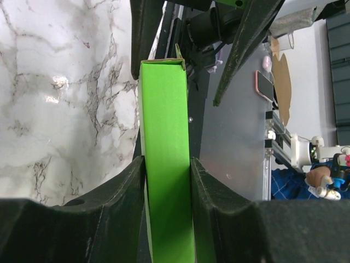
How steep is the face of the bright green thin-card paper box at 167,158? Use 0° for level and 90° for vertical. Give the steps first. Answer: Normal (right, down, forward): x=0.20, y=0.02, z=-0.98
Up: x=0.76, y=-0.09, z=-0.65
Result: 38°.
